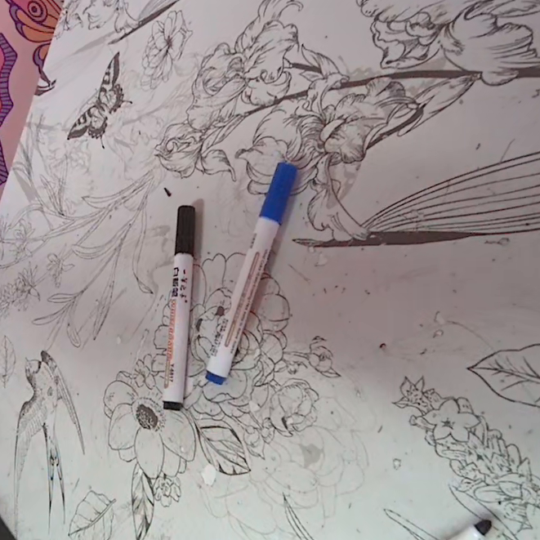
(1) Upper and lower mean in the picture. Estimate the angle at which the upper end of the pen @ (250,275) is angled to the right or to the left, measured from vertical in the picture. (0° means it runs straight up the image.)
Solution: 19° right.
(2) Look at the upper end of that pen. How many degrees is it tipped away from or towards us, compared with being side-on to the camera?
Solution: 3° away.
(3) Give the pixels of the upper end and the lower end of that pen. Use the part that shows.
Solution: (289,163) and (213,383)
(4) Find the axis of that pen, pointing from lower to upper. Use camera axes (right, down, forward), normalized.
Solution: [0.33, -0.94, 0.08]
